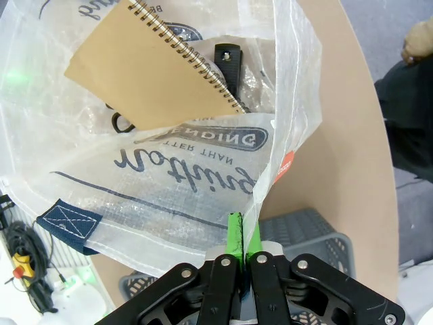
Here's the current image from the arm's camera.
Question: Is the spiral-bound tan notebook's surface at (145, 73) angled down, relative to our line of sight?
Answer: yes

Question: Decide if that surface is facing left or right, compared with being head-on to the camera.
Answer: left

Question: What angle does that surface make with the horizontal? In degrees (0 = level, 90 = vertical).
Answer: 47°

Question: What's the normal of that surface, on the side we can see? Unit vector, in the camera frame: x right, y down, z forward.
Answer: (-0.09, 0.82, -0.57)

